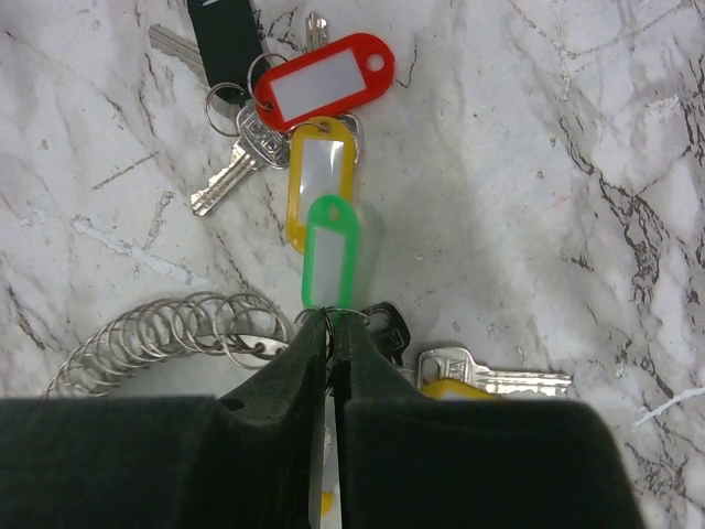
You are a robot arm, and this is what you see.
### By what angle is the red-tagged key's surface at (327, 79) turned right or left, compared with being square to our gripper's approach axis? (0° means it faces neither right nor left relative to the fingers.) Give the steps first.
Normal (right, down, forward): (-0.04, 0.12, -0.99)
Fingers: (-0.01, -0.77, 0.64)
Result: 4° left

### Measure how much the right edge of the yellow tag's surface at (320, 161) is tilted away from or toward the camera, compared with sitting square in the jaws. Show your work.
Normal (right, down, forward): (-0.06, 0.15, -0.99)
Line between the fingertips: (1.00, -0.01, 0.01)
Result: 4° toward

